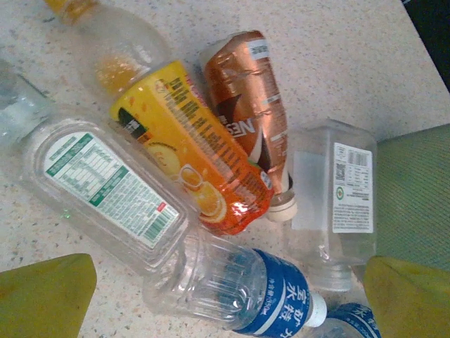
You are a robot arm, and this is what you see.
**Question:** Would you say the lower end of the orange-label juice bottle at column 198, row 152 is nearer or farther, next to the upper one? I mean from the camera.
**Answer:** Farther

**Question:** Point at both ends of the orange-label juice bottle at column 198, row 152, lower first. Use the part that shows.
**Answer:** column 255, row 220 and column 138, row 81

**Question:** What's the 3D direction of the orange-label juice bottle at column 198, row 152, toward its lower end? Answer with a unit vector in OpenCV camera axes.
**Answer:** (0.62, 0.75, 0.25)

